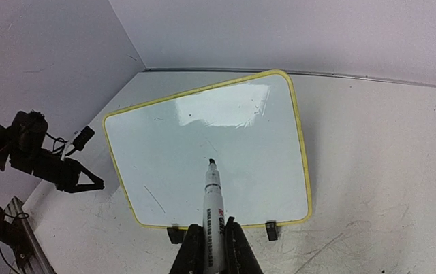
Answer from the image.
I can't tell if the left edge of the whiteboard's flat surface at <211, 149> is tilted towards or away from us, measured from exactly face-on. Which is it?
away from us
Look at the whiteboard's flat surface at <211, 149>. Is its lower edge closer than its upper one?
no
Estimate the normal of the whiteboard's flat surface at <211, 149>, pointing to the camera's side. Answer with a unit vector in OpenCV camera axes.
x=-0.25, y=0.26, z=-0.93
